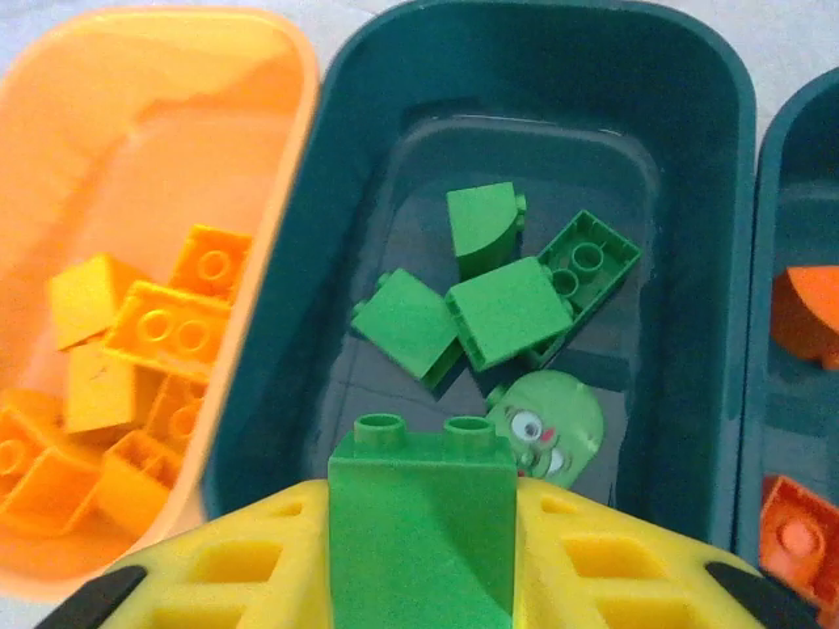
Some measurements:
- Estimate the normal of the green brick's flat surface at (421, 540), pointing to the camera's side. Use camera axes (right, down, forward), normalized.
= [-0.01, 0.01, -1.00]
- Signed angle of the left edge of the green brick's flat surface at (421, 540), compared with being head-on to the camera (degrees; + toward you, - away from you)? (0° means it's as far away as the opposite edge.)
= 0
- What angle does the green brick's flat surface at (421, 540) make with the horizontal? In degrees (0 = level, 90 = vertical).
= 20 degrees
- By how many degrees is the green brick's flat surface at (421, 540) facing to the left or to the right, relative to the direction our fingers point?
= 0 degrees
